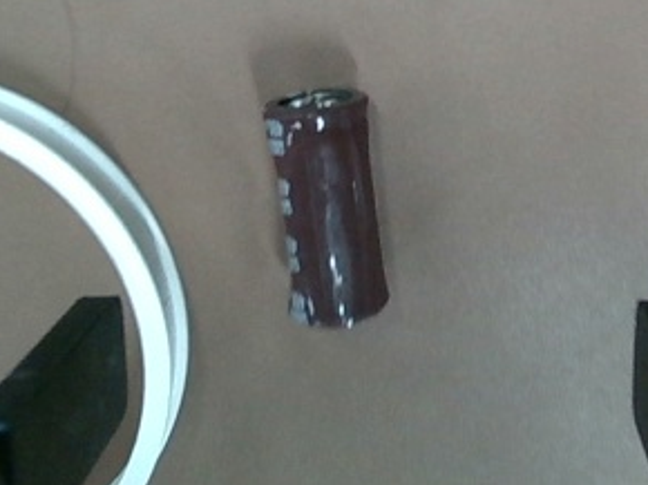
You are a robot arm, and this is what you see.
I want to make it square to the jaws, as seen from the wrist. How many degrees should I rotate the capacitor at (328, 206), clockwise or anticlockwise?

Turn it clockwise by 5°

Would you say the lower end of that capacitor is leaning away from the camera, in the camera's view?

Yes

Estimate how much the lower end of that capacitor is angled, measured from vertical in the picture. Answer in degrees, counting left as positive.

-8

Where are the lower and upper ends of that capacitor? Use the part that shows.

(344, 328) and (313, 90)

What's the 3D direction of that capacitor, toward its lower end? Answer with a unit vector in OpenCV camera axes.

[0.14, 0.93, 0.35]

